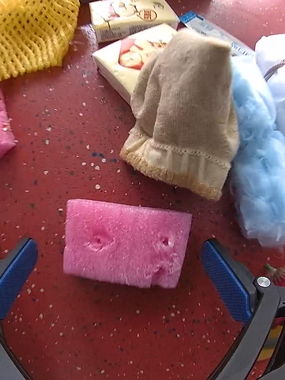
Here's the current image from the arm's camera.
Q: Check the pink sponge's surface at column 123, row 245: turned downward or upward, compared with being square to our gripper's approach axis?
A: up
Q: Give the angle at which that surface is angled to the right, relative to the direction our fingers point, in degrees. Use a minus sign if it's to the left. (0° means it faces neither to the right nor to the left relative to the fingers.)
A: -8
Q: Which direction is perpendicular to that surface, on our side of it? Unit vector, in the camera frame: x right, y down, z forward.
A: x=0.00, y=0.02, z=-1.00
